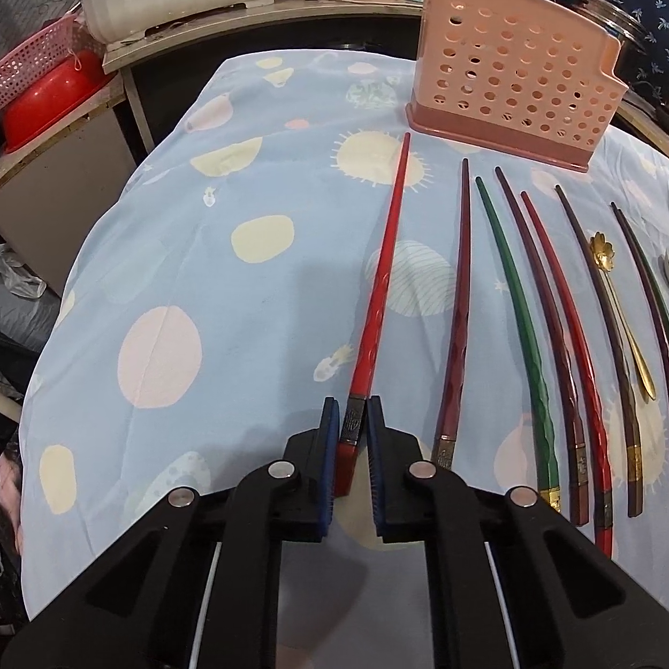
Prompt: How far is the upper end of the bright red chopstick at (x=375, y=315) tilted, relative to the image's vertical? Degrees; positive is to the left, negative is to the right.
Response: -11

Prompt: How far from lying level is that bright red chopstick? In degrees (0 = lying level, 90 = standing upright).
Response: 1 degree

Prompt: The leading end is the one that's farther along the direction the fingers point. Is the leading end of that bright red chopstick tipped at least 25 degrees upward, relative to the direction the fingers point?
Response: Yes

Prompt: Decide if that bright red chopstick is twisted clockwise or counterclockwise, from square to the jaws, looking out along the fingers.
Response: CW

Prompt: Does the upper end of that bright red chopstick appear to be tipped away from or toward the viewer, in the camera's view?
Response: Away

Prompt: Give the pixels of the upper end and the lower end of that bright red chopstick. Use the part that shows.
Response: (x=408, y=133) and (x=336, y=496)

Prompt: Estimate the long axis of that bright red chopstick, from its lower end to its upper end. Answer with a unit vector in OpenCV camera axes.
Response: [0.23, -0.87, 0.44]

